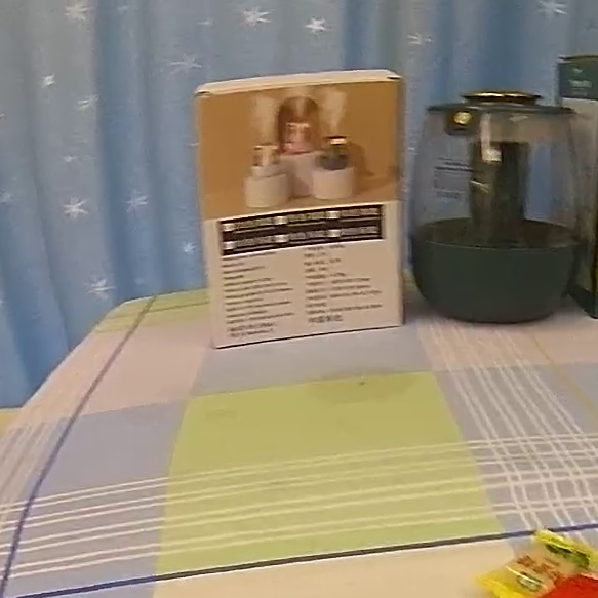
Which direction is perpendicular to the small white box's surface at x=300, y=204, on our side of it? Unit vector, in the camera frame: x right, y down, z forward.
x=0.04, y=0.25, z=-0.97
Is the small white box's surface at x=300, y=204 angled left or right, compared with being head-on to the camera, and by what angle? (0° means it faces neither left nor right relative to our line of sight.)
Right by 2°
